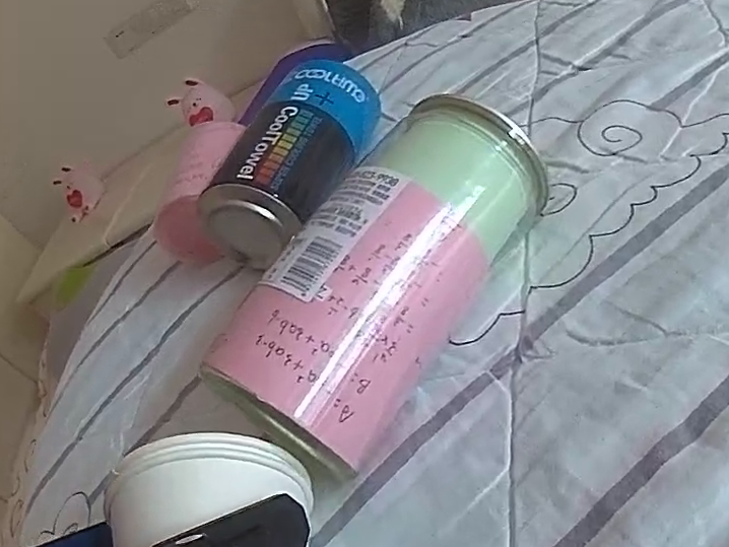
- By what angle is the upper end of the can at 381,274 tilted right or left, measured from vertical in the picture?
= 38 degrees right
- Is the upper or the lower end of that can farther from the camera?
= upper
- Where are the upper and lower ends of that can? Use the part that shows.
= 511,121 and 264,438
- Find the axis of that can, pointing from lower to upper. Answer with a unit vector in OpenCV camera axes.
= (0.58, -0.74, 0.35)
